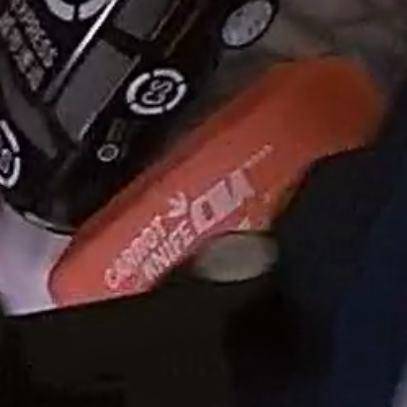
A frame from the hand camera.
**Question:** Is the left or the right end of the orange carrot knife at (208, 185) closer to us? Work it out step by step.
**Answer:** Ends: left (52, 301); right (368, 66)
Axis, right to left (right, down, forward): (-0.70, 0.52, 0.49)
Result: right

